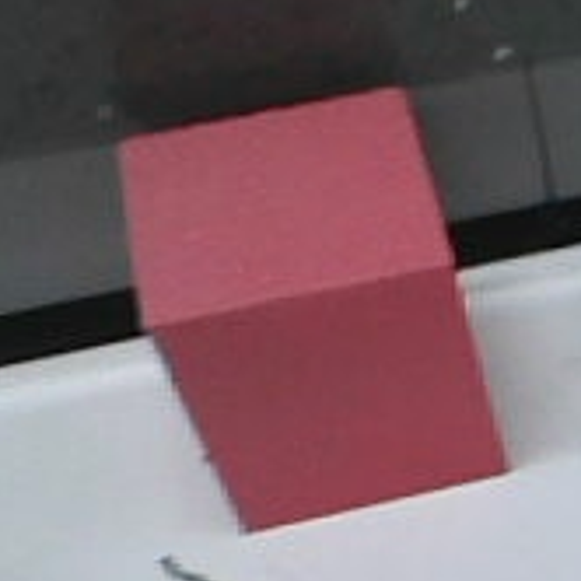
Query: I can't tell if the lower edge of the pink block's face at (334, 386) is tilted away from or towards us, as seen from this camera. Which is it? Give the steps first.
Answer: Normal (right, down, forward): [0.10, 0.64, -0.76]
Result: away
